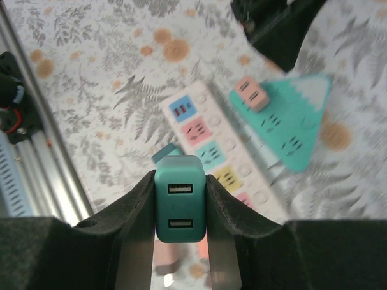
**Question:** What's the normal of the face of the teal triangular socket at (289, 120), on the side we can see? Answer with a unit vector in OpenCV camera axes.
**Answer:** [-0.30, -0.11, -0.95]

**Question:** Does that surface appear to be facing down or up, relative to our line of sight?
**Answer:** Up

